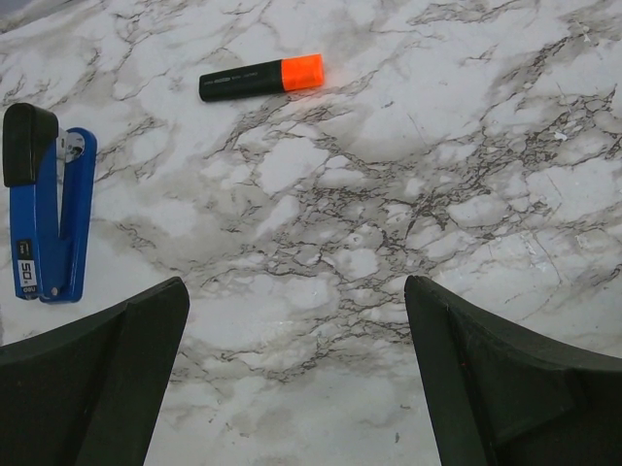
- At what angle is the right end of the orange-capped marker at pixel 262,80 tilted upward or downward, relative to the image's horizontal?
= 10° up.
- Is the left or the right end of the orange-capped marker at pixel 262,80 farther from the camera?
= Left.
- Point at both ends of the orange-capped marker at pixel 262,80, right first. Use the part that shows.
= 324,69 and 199,92
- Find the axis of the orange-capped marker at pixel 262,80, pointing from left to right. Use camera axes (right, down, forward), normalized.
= x=0.98, y=-0.10, z=-0.19
